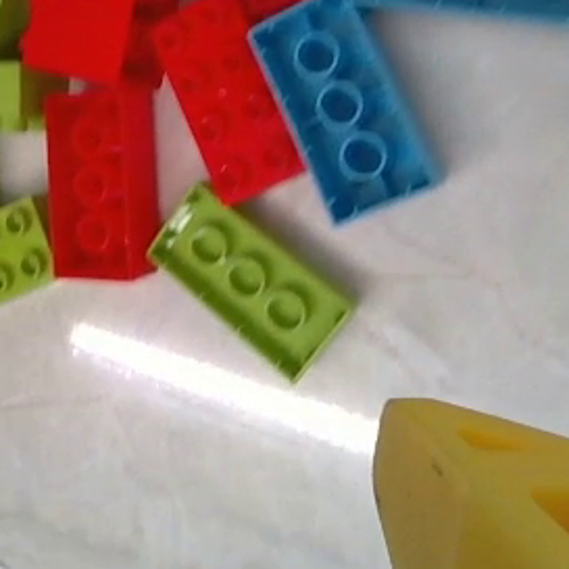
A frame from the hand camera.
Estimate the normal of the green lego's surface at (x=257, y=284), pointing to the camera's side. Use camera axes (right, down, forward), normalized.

(-0.31, 0.16, -0.94)

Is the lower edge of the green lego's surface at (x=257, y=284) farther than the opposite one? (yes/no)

Yes

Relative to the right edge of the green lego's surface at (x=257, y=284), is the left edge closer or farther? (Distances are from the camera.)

Farther

